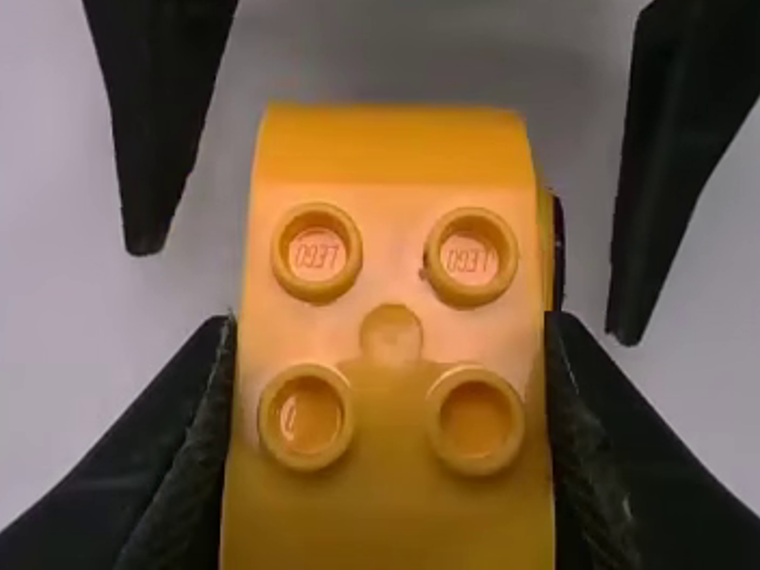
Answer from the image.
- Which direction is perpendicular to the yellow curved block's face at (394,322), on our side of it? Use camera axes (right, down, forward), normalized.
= x=-0.02, y=-0.17, z=-0.99
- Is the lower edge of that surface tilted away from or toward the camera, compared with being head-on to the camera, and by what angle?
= toward by 7°
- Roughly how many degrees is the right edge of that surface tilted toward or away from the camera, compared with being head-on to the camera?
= 0°
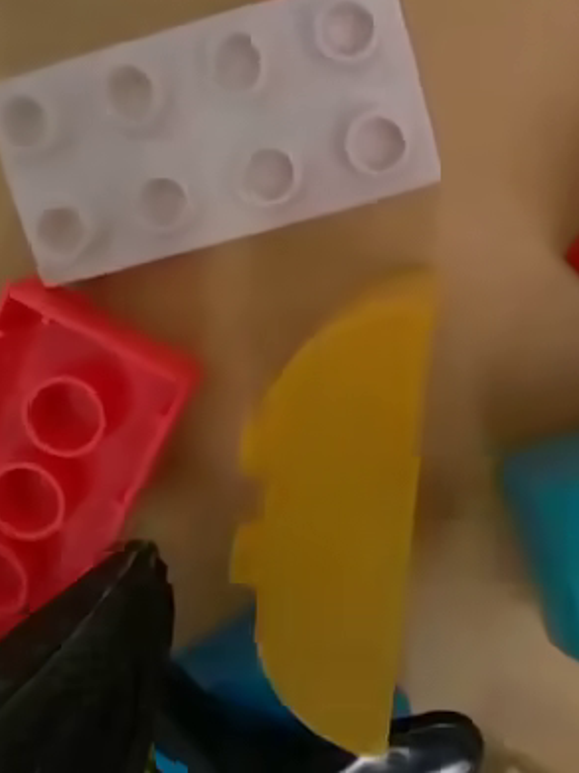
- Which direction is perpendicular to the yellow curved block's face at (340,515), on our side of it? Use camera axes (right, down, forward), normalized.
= x=-0.23, y=0.25, z=-0.94
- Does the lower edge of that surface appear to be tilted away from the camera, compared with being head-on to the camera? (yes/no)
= yes
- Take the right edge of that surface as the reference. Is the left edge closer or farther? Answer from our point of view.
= farther
